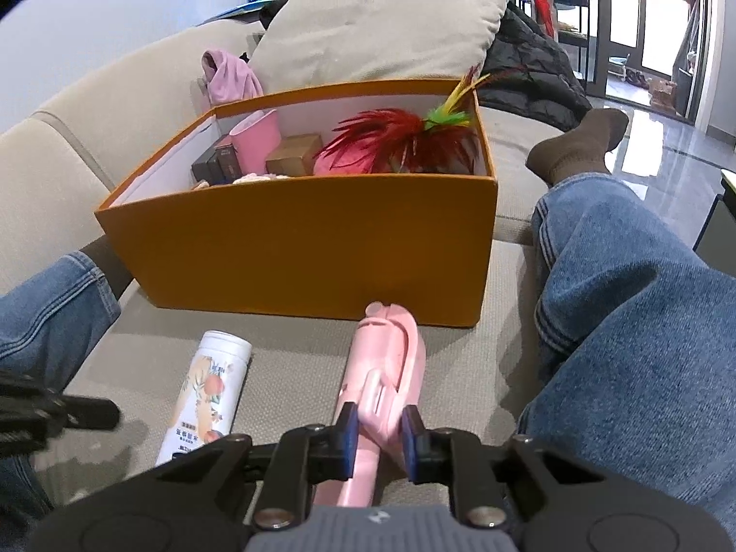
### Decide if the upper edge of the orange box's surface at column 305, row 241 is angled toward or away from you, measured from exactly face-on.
toward

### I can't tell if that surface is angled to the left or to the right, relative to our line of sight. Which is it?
left

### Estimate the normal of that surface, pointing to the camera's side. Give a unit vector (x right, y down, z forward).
x=-0.19, y=0.70, z=-0.69

